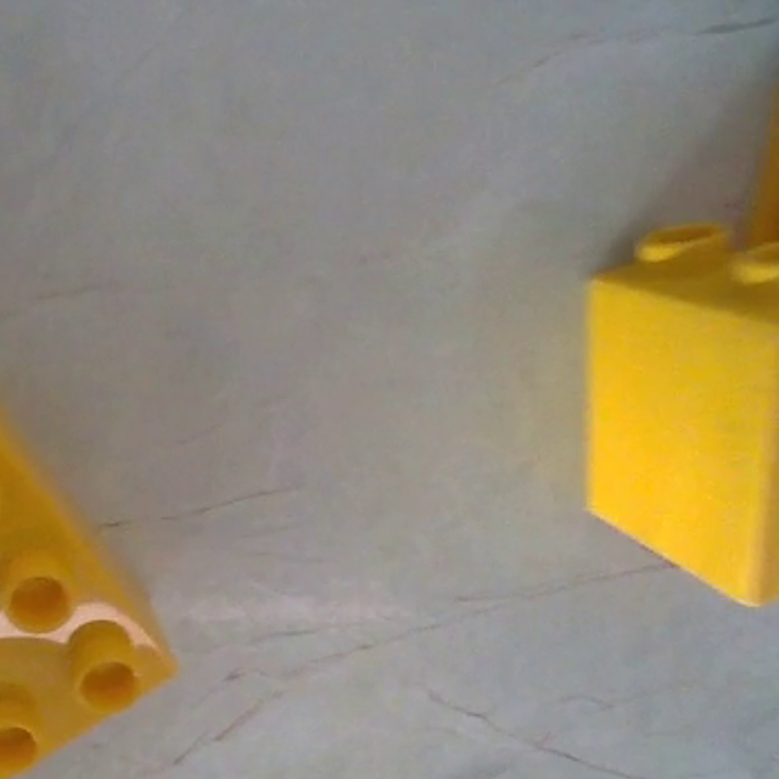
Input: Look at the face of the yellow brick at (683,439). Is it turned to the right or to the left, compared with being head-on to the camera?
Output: left
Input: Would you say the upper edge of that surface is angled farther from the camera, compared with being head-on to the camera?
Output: no
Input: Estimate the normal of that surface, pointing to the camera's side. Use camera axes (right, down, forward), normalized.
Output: x=-0.89, y=0.28, z=-0.35
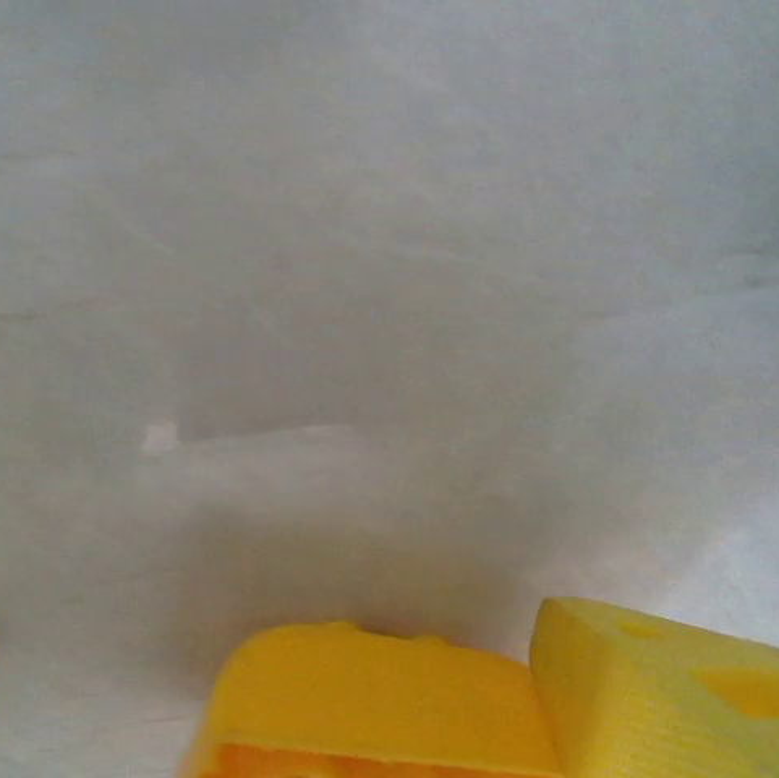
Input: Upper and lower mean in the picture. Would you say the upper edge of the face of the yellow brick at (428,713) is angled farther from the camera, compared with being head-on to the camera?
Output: yes
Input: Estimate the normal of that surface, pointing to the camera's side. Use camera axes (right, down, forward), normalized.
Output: x=0.27, y=-0.89, z=-0.37
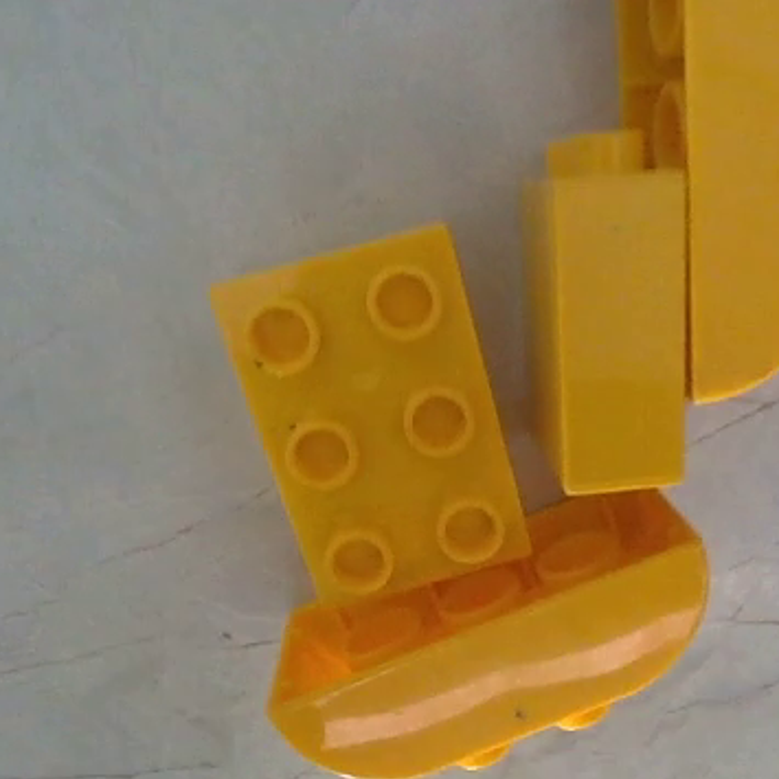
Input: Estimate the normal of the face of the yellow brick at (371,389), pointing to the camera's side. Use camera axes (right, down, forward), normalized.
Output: x=-0.05, y=0.19, z=-0.98
